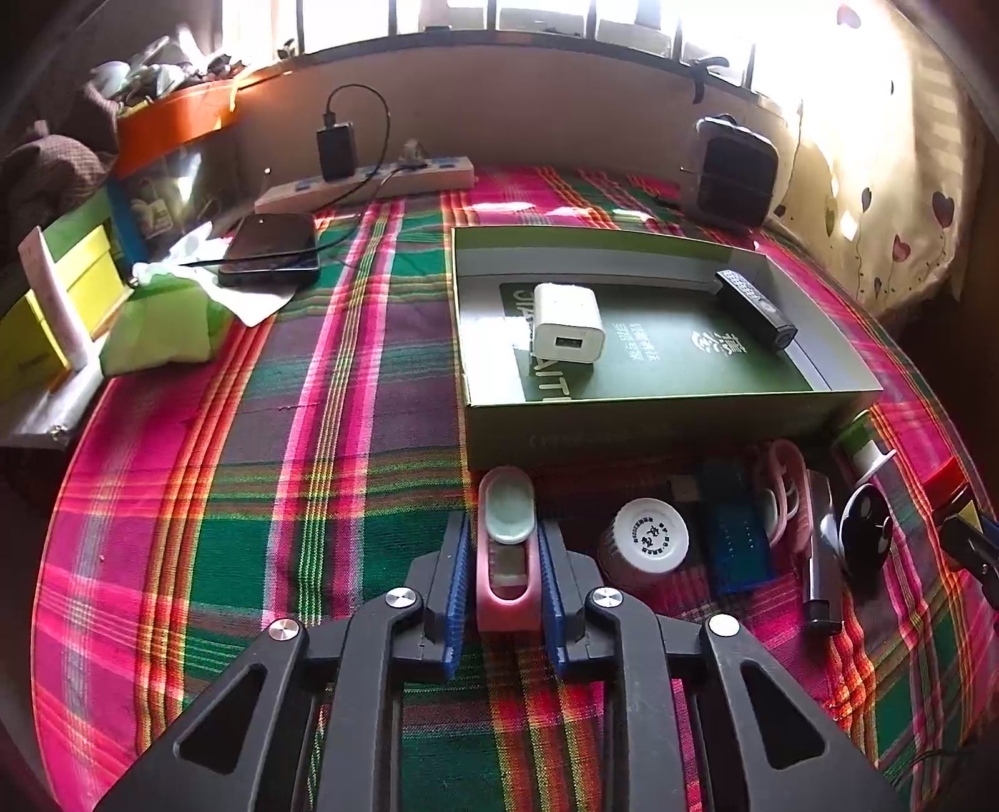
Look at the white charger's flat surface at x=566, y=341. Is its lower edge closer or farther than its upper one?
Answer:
Farther.
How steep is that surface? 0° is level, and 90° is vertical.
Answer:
80 degrees.
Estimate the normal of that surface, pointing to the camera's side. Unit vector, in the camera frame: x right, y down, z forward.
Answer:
x=-0.09, y=0.62, z=-0.78
